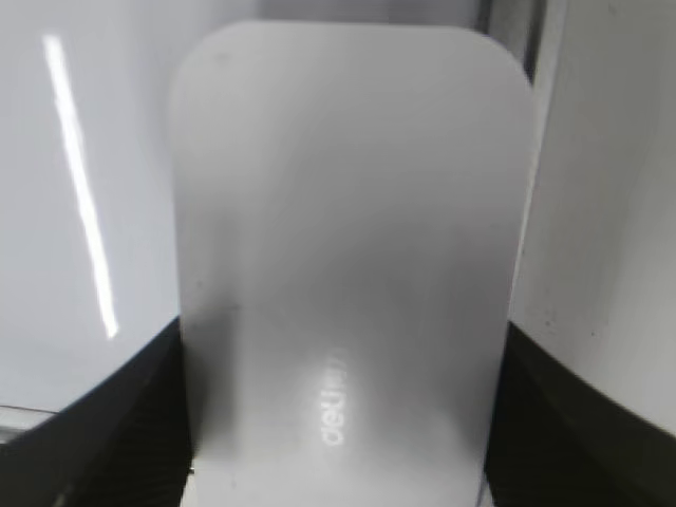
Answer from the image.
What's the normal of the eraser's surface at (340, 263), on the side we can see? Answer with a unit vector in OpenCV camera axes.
[-0.05, 0.30, -0.95]
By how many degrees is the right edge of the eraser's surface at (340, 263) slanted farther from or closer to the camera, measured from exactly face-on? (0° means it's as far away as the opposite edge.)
Closer by 2°
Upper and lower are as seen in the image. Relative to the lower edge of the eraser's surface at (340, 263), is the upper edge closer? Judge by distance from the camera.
Yes
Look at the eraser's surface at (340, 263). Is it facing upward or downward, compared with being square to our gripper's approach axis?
Up
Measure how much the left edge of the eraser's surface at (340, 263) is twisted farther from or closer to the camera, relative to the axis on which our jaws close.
Farther by 4°
